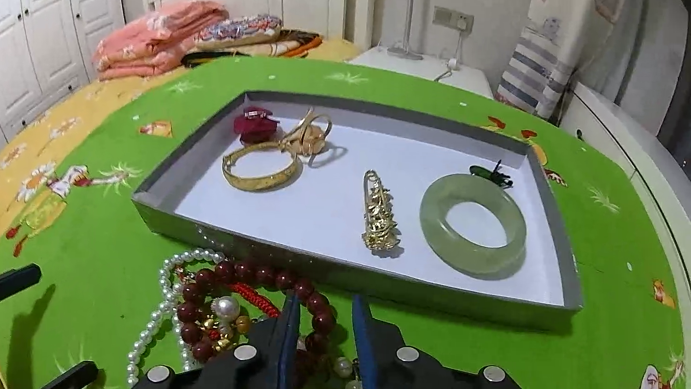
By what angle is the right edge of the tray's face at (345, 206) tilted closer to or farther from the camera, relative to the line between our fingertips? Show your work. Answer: Normal (right, down, forward): [0.05, -0.71, -0.70]
Line between the fingertips: [1.00, 0.01, 0.08]
Result: closer by 1°
